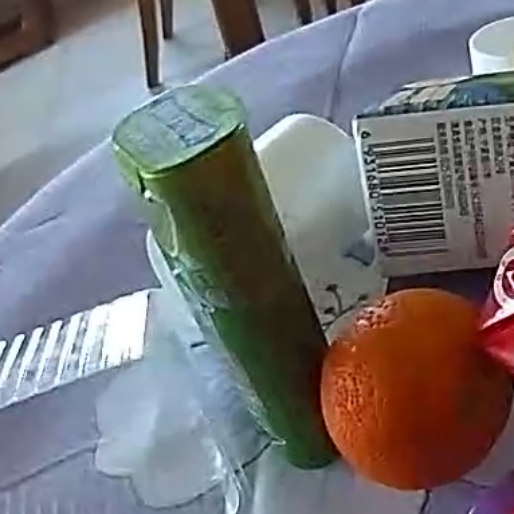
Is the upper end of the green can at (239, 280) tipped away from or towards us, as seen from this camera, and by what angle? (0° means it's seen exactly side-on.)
towards by 34°
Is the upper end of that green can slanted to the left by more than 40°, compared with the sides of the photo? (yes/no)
no
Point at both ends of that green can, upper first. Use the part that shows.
(167, 90) and (325, 466)
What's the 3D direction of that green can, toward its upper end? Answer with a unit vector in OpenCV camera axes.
(-0.33, -0.79, -0.51)
